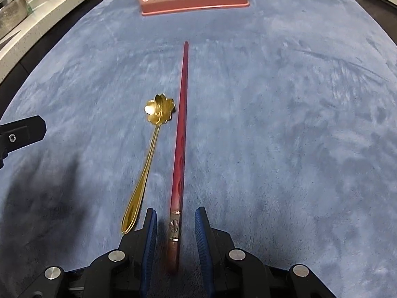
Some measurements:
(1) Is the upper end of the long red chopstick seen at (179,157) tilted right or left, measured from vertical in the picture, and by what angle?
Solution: Right by 4°
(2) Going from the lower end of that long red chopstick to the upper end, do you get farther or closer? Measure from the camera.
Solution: Farther
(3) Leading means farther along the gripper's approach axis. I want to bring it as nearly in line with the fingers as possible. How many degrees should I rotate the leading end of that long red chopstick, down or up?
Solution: Turn it down by 48°
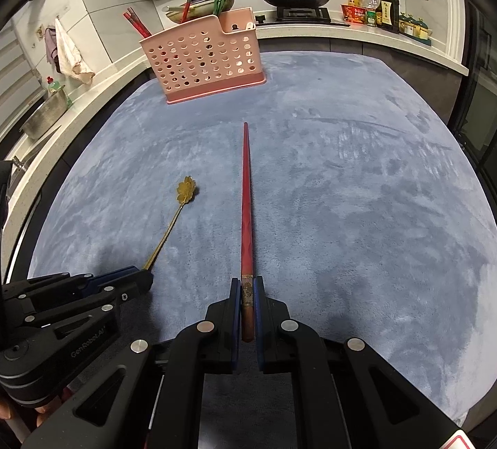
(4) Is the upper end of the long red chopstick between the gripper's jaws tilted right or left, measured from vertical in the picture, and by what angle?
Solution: Left by 1°
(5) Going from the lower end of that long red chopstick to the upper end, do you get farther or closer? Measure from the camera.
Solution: Farther
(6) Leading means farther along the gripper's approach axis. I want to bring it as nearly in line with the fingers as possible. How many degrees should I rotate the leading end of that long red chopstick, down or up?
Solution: Turn it down by 37°
